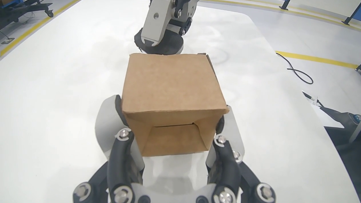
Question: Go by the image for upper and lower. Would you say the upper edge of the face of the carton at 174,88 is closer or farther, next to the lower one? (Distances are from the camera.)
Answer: farther

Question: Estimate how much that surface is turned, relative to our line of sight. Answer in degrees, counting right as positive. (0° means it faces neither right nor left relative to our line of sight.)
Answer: 1

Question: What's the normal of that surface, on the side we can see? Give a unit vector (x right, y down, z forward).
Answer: x=0.05, y=-0.66, z=-0.75

